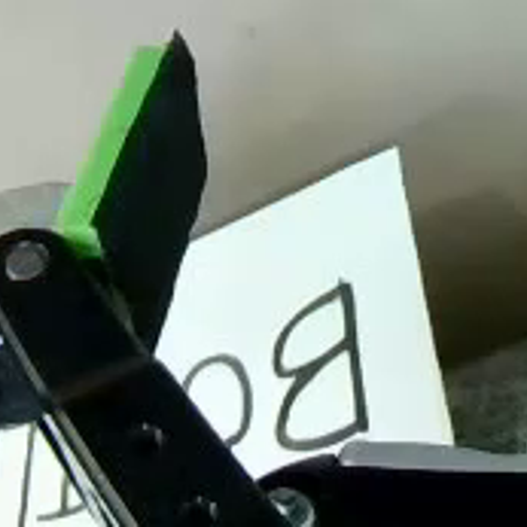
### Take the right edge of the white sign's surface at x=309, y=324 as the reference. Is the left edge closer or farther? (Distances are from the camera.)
farther

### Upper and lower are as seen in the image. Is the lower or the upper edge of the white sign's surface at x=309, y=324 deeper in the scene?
upper

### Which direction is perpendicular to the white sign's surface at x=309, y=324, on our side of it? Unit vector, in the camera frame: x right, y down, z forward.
[-0.56, -0.50, -0.66]

